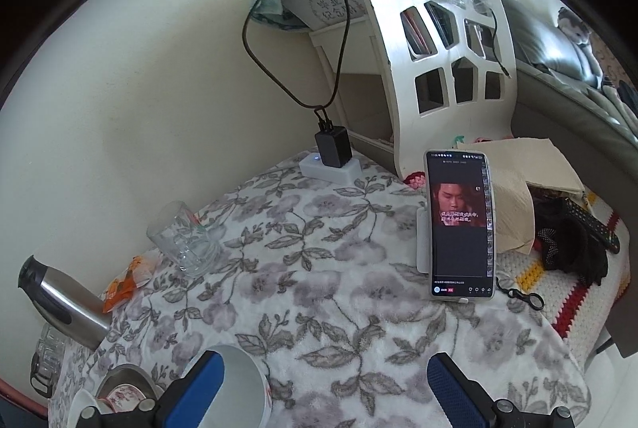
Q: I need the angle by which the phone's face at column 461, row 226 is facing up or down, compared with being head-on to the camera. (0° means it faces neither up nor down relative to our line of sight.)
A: 5 deg up
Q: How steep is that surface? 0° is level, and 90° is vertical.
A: 39 deg
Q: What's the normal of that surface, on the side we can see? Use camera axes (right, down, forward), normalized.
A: [-0.34, -0.13, -0.93]
